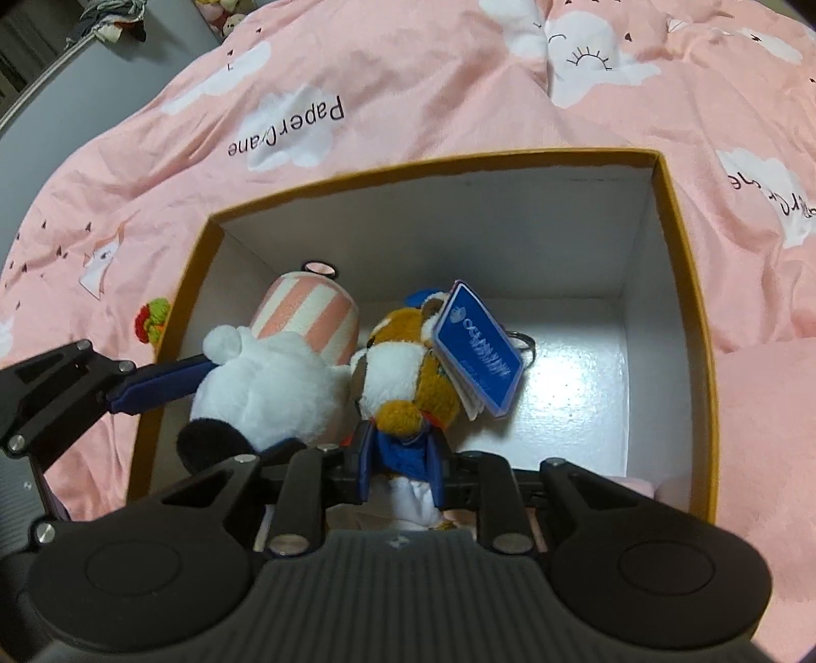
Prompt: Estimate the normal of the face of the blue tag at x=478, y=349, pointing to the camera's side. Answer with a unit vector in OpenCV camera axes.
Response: [0.50, -0.06, -0.86]

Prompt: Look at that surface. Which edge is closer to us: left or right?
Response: left

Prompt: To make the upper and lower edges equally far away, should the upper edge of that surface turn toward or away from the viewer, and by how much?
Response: turn it 2 degrees toward the viewer

